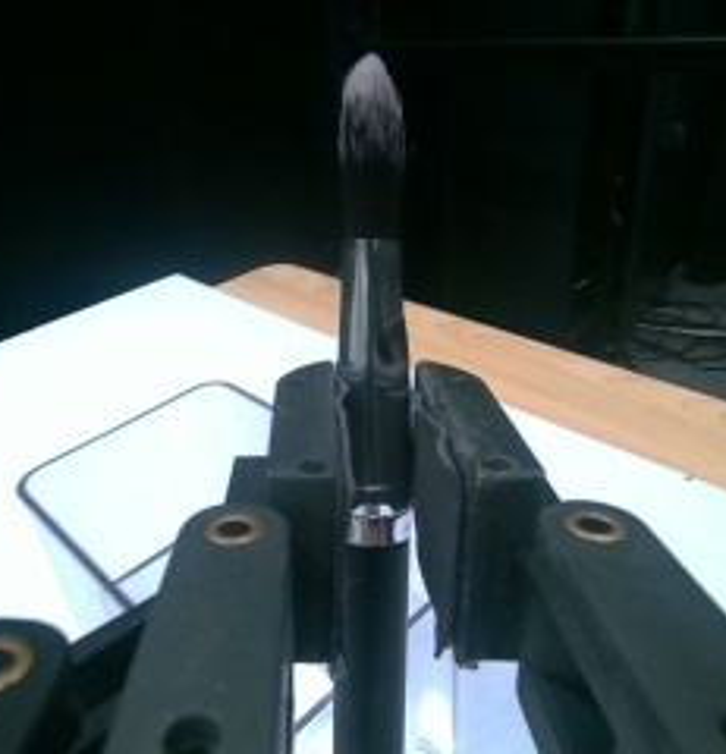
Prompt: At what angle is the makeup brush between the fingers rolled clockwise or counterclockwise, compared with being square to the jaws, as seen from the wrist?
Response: 1° counterclockwise.

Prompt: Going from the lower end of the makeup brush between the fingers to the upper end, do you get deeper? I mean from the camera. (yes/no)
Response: No.

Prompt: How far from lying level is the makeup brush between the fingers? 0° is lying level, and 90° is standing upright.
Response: 66°.

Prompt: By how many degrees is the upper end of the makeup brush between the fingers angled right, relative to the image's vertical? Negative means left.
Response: 0

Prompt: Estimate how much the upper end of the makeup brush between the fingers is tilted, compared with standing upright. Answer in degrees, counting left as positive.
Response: -1

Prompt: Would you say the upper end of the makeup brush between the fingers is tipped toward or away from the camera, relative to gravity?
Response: Away from the camera.

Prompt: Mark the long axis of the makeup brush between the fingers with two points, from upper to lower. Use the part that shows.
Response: <375, 54> and <376, 753>

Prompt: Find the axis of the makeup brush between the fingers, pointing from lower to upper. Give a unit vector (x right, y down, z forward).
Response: (0.00, -1.00, -0.10)

